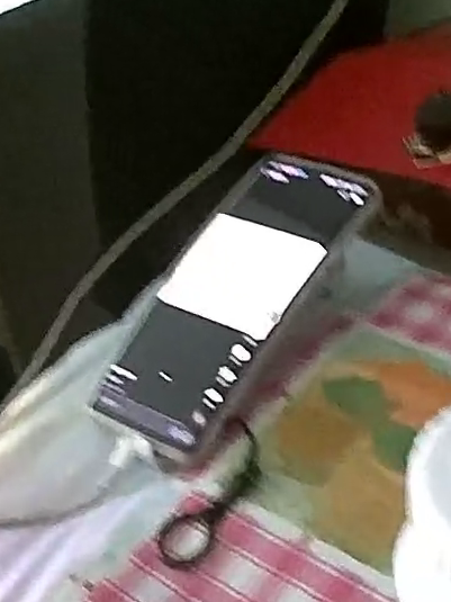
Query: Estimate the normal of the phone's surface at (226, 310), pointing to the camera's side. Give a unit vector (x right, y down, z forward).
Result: x=-0.31, y=-0.57, z=-0.76
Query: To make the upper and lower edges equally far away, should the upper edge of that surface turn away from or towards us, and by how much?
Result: turn it towards us by 36°
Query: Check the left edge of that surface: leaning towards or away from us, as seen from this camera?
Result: away
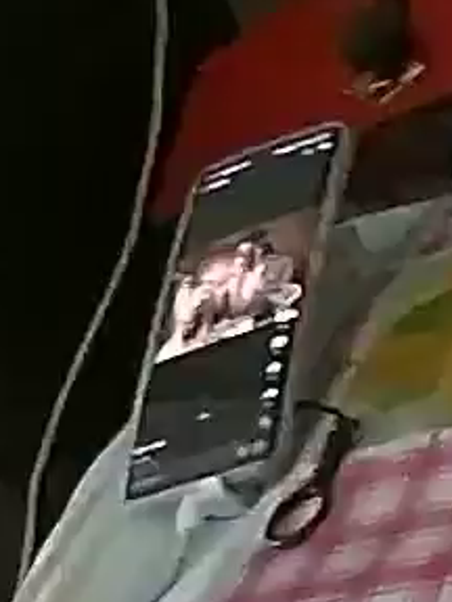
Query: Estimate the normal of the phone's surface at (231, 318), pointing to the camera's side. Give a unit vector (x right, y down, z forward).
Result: x=-0.56, y=-0.53, z=-0.64
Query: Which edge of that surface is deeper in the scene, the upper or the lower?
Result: upper
